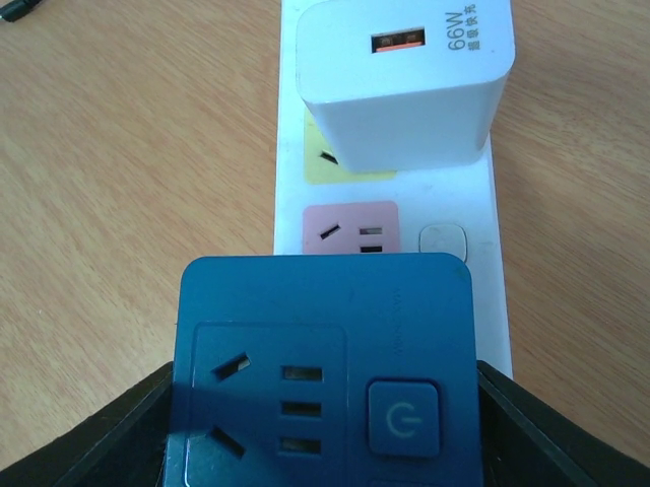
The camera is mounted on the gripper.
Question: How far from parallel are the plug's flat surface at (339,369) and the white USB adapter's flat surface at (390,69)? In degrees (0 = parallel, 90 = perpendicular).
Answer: 6 degrees

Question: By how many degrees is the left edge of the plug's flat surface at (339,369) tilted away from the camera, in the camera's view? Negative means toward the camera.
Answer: 6

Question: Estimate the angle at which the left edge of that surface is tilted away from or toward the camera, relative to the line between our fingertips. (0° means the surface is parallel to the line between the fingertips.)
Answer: Away by 8 degrees

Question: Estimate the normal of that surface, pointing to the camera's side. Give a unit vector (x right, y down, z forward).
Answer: x=-0.14, y=-0.22, z=-0.97

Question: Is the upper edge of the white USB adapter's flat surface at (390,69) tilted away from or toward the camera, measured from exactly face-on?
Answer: Away

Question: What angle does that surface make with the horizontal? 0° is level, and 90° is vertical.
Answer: 3 degrees

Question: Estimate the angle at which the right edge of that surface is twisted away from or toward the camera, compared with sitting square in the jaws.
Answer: Toward by 12 degrees

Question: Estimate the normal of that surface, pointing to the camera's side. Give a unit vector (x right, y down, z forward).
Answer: x=-0.22, y=-0.16, z=-0.96

